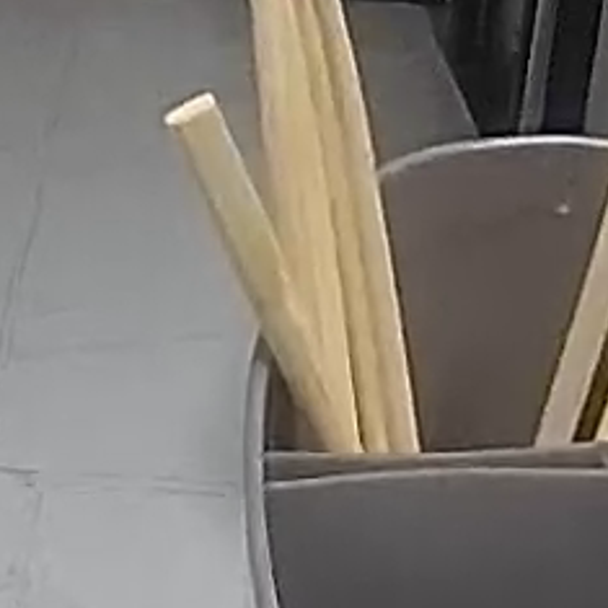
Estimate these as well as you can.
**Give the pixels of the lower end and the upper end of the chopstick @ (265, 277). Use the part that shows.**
(343, 455) and (185, 101)

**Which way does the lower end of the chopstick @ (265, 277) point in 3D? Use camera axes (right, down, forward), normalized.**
[0.32, 0.75, 0.58]

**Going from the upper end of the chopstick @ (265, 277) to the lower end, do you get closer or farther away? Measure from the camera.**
farther away

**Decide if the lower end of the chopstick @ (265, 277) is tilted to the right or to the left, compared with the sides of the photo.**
to the right

